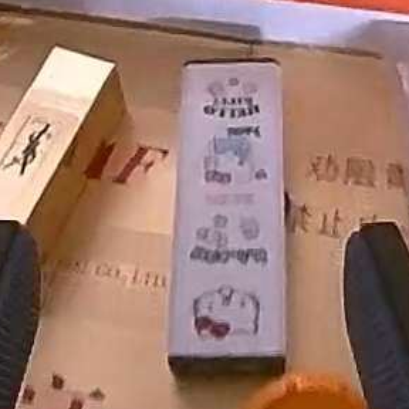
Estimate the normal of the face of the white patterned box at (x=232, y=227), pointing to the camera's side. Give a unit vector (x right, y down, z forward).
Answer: (-0.09, -0.46, -0.88)
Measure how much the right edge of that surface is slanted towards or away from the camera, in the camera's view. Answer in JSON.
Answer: {"direction": "towards", "degrees": 4}
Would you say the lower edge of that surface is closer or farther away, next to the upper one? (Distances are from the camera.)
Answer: Closer.
